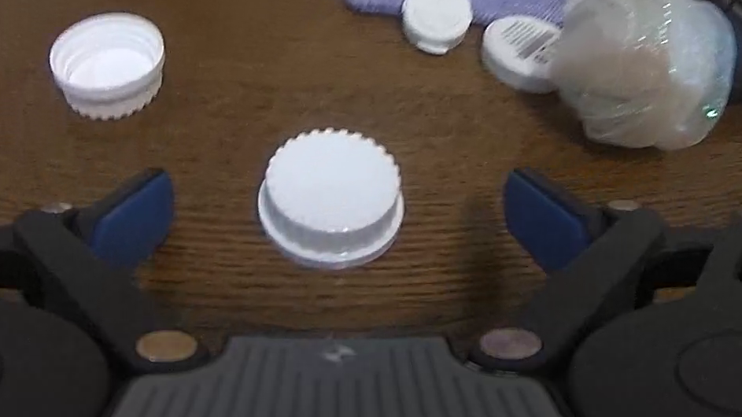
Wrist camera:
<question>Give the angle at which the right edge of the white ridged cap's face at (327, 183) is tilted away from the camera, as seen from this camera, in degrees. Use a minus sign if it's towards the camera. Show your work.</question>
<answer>Normal (right, down, forward): (0.11, -0.58, -0.81)
Result: 4</answer>
